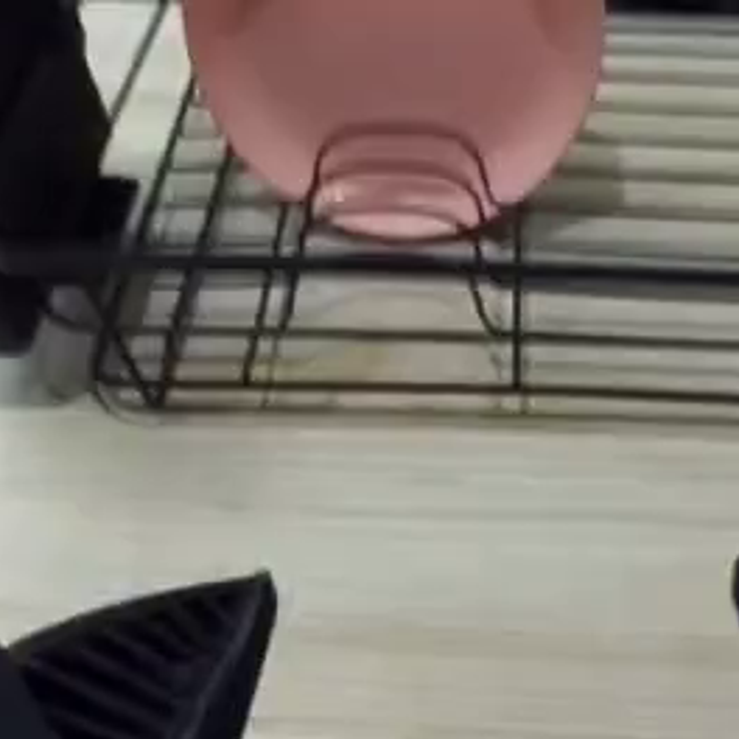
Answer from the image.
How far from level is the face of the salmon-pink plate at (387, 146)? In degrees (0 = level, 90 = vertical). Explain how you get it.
Normal (right, down, forward): (-0.11, 0.26, -0.96)
Up: (-0.08, -0.66, -0.75)
Result: 57 degrees
